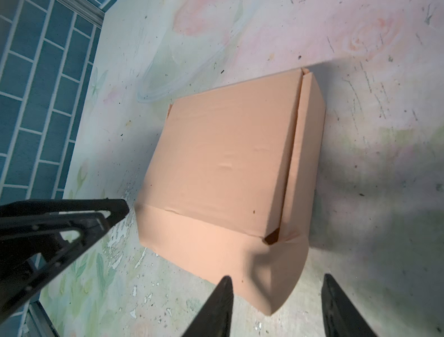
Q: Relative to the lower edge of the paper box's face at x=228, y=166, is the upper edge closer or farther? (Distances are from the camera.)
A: Farther
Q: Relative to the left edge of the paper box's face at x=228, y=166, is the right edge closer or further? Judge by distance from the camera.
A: Closer
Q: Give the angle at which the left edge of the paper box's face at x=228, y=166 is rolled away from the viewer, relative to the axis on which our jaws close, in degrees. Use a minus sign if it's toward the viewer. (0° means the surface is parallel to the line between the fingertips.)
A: 29
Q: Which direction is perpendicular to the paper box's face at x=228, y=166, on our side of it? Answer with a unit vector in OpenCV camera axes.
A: (-0.68, -0.34, -0.65)
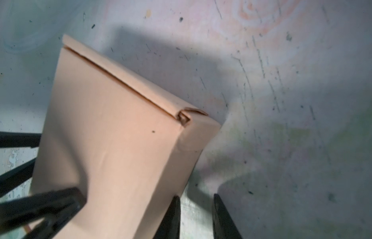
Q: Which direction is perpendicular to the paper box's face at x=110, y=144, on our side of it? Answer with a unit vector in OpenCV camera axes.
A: (-0.41, -0.03, -0.91)
